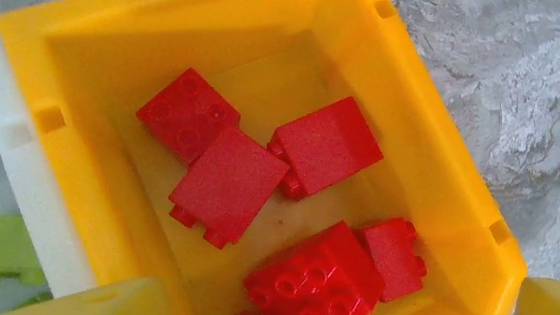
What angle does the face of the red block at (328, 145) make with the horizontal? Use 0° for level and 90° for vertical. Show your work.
Normal (right, down, forward): x=0.12, y=-0.17, z=-0.98
Up: x=0.12, y=-0.17, z=-0.98
Result: 0 degrees
